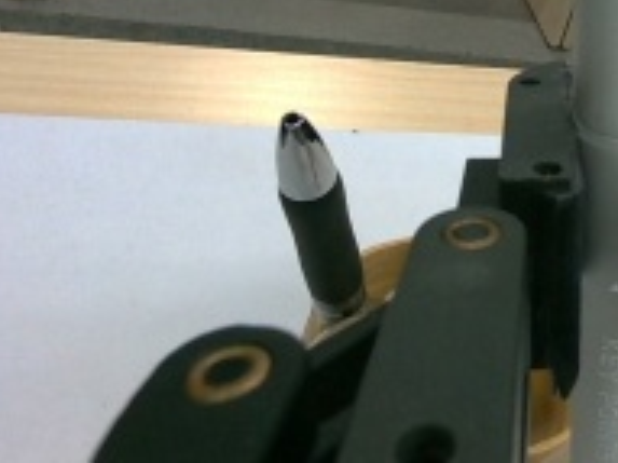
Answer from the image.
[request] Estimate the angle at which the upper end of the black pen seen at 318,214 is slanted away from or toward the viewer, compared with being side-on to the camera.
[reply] 50 degrees toward the viewer
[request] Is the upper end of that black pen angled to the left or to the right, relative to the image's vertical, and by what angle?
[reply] 15 degrees to the left
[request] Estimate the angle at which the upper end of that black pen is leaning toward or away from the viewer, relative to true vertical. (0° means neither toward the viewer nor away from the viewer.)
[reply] 6 degrees toward the viewer
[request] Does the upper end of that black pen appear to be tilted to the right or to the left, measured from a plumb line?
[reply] To the left
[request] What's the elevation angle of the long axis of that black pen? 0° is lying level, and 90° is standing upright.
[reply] 74 degrees
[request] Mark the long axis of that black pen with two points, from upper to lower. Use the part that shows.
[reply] 290,113 and 346,317
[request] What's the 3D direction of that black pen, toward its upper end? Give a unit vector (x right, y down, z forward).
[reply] (-0.20, -0.62, -0.76)
